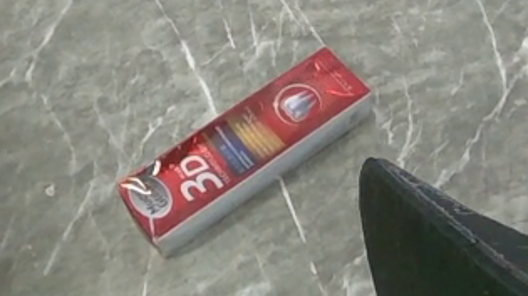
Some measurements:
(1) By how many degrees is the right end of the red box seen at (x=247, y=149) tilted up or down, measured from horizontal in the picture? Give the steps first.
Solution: Ends: right (x=355, y=71); left (x=139, y=226)
Result: up by 36°
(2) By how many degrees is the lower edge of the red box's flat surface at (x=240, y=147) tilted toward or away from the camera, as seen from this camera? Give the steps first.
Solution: Normal (right, down, forward): x=-0.05, y=-0.38, z=-0.92
Result: toward by 23°
